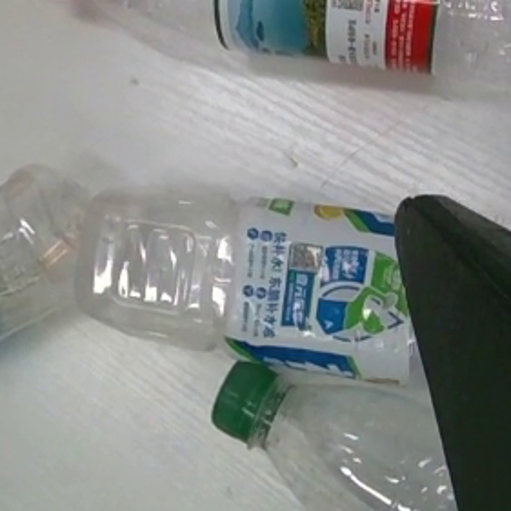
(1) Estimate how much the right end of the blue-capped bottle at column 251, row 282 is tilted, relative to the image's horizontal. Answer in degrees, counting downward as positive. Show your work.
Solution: Ends: right column 433, row 326; left column 78, row 240
Result: 14
